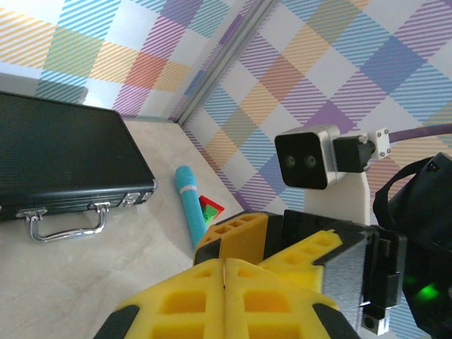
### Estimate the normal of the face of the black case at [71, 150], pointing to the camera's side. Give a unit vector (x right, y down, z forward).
x=0.61, y=-0.64, z=-0.46

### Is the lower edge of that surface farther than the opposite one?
No

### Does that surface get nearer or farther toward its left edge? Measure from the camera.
Nearer

